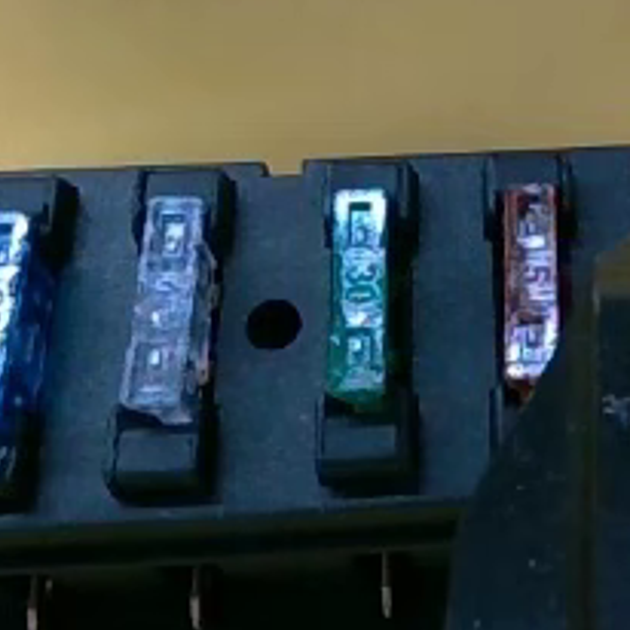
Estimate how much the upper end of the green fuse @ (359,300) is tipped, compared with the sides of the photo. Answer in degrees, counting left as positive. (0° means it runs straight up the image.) -1
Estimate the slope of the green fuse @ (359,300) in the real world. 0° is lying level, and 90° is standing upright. 5 deg
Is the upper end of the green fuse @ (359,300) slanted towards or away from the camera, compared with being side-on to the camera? Away from the camera
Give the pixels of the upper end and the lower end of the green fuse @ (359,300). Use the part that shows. (361,190) and (358,411)
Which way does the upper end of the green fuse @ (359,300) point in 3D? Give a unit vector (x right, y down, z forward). [0.02, -0.92, 0.40]
